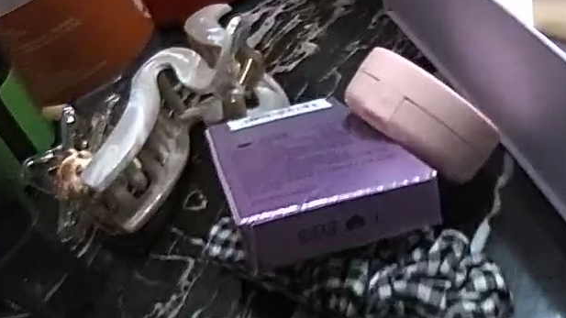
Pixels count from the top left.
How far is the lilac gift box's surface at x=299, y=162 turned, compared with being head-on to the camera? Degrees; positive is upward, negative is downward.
68

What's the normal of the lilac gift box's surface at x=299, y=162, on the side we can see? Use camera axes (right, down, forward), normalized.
[-0.19, -0.92, -0.35]

